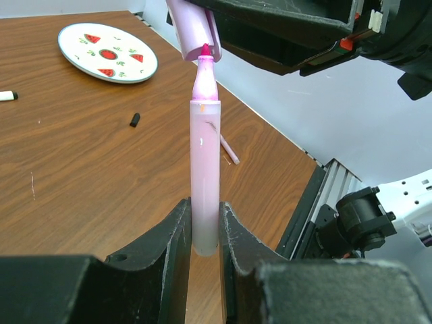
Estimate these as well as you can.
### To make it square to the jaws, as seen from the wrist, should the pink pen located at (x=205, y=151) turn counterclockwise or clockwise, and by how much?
0°.

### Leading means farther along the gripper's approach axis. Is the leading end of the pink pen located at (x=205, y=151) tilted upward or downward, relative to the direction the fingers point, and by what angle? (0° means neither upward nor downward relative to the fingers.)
Up by 52°.

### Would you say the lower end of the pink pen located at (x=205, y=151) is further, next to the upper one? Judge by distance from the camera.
Yes.

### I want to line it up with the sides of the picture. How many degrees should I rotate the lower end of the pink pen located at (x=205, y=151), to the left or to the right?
0°.

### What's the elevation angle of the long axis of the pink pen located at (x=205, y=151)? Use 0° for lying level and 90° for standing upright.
46°.

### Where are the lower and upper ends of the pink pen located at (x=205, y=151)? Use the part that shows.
(x=205, y=256) and (x=205, y=44)

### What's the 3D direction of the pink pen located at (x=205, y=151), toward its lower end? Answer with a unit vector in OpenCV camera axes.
[-0.01, 0.98, 0.17]

